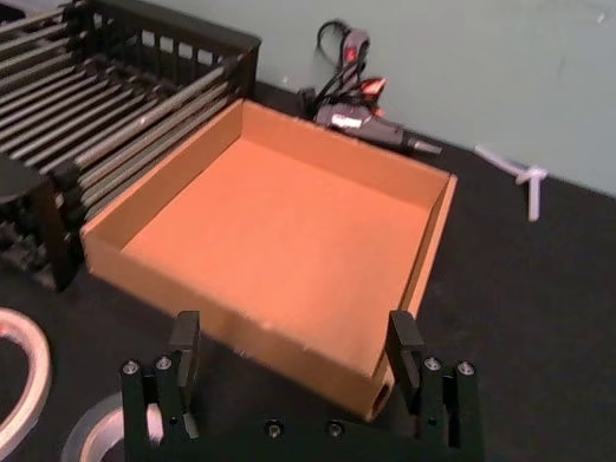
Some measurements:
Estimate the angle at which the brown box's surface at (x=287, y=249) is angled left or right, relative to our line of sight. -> 10° right.
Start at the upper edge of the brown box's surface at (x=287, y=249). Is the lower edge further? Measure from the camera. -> Nope.
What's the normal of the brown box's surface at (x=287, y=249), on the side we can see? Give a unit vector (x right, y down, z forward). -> (0.15, -0.70, -0.70)
